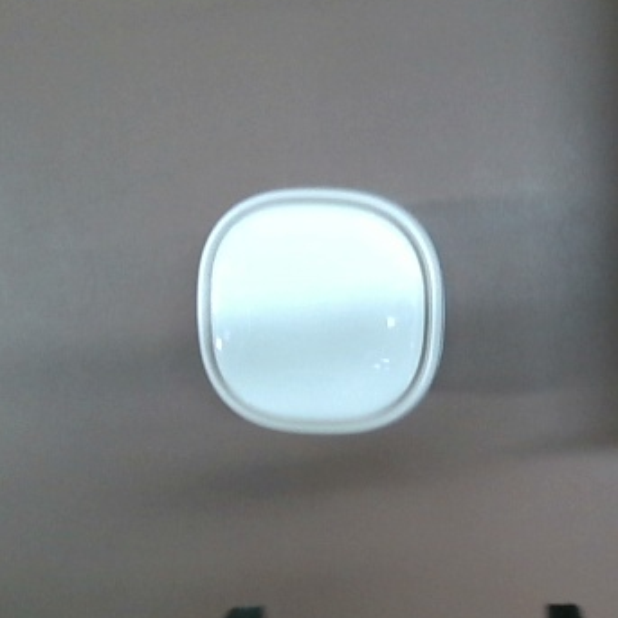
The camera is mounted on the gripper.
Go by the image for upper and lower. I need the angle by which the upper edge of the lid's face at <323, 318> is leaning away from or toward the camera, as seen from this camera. 2 deg toward
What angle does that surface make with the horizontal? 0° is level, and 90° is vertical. 5 deg
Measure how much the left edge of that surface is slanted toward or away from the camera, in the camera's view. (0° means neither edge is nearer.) 8 deg away
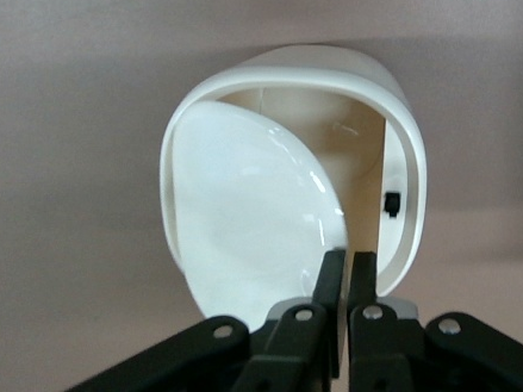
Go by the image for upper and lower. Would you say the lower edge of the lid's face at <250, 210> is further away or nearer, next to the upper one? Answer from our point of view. further away
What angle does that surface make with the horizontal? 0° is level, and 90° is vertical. 24 deg
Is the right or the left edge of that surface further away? left
